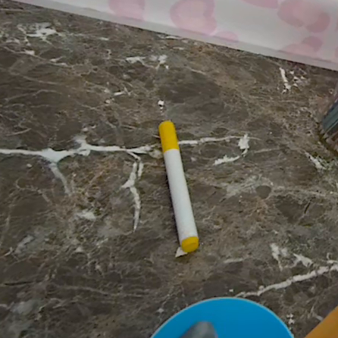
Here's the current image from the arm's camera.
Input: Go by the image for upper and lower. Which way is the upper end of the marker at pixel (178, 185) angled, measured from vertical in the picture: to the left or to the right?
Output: to the left
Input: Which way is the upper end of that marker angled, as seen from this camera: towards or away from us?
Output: away from us
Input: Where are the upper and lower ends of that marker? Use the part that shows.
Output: (165, 120) and (191, 252)
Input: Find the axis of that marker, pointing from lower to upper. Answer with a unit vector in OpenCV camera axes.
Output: (-0.17, -0.78, 0.60)
